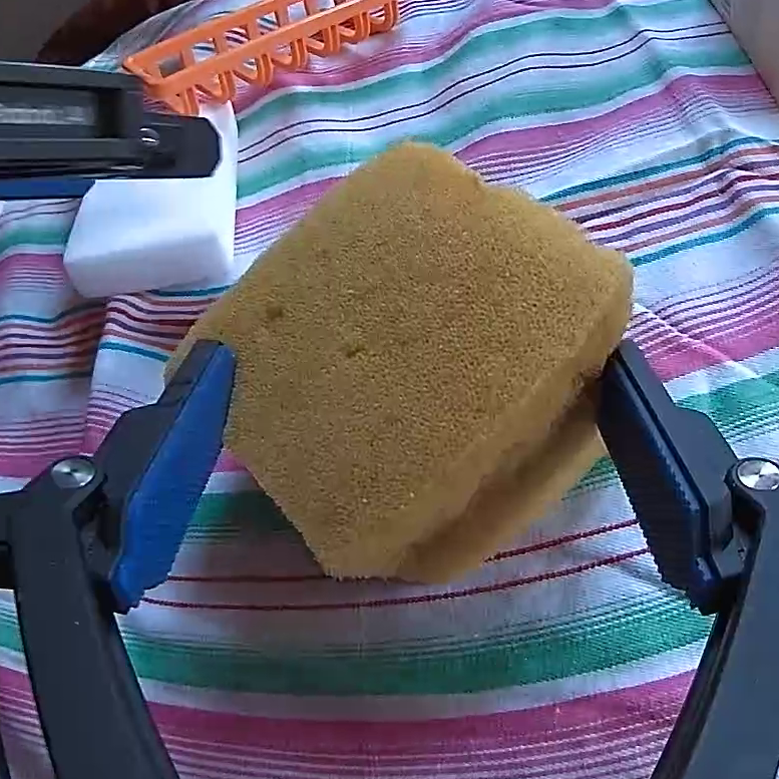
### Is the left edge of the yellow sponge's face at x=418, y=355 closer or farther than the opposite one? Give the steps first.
Normal (right, down, forward): [-0.34, -0.22, -0.91]
Result: Farther

